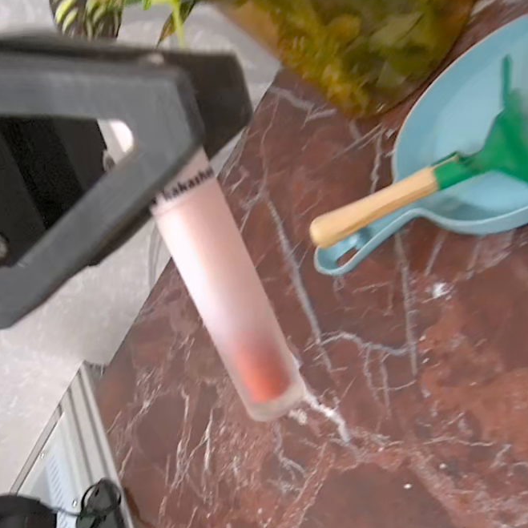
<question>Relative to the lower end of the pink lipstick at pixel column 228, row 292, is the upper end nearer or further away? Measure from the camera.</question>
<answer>nearer</answer>
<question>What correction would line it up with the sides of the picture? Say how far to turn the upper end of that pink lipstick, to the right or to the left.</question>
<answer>turn it 24° to the right</answer>
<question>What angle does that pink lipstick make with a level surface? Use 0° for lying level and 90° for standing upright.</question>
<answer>50°</answer>
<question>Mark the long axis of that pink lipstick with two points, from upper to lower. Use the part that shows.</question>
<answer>column 171, row 164 and column 282, row 416</answer>
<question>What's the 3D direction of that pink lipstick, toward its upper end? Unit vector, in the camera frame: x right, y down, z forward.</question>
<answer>(-0.40, -0.89, -0.20)</answer>
